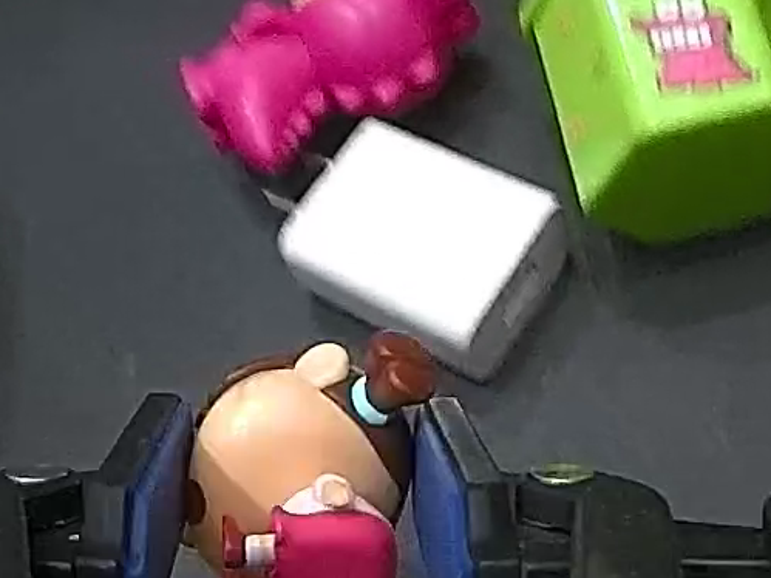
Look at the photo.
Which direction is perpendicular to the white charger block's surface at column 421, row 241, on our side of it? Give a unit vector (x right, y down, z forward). (-0.25, -0.45, -0.86)
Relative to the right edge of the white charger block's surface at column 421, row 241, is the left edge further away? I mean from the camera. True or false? True.
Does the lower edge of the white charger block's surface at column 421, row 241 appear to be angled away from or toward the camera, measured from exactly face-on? Toward.
